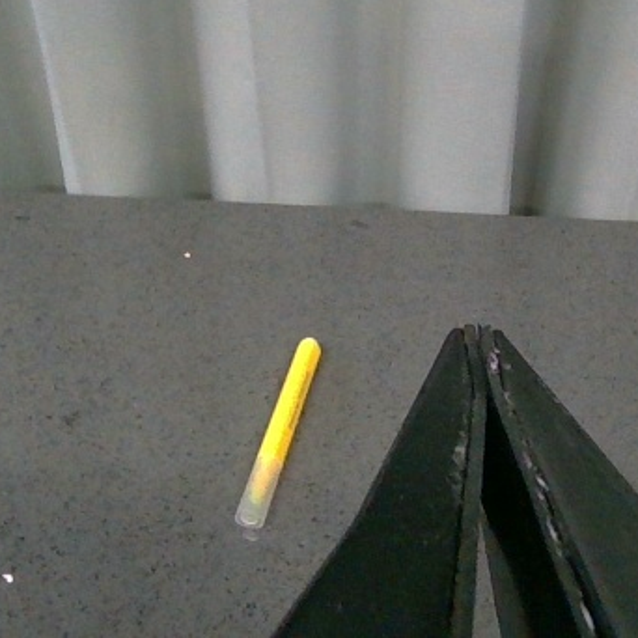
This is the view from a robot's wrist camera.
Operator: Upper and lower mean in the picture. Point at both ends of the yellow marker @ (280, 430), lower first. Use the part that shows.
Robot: (245, 528) and (313, 338)
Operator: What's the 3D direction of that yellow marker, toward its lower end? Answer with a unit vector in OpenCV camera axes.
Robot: (-0.24, 0.68, -0.70)
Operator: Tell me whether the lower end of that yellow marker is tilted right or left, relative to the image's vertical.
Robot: left
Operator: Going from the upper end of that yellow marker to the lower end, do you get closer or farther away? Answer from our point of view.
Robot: closer
